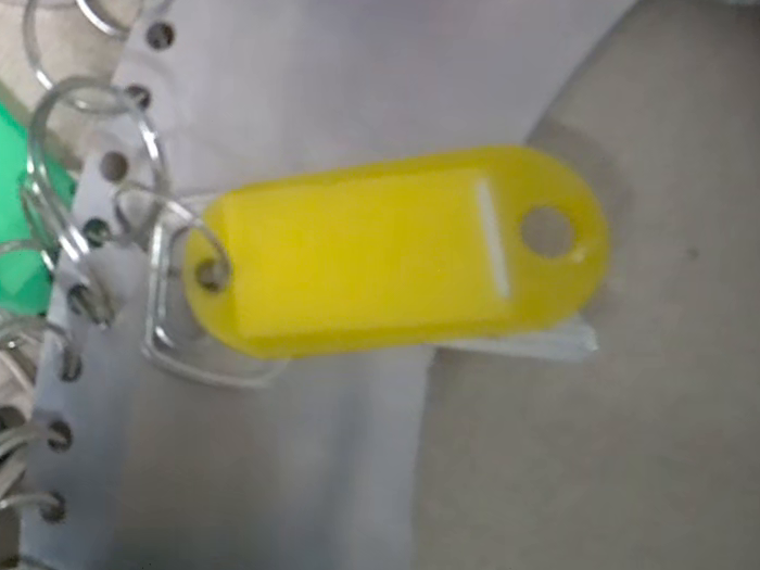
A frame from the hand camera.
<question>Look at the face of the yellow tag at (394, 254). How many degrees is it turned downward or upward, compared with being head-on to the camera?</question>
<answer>6 degrees up</answer>
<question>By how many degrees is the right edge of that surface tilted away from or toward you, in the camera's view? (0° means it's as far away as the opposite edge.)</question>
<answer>17 degrees away</answer>
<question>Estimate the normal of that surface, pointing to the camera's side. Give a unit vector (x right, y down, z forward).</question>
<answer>(0.27, -0.07, -0.96)</answer>
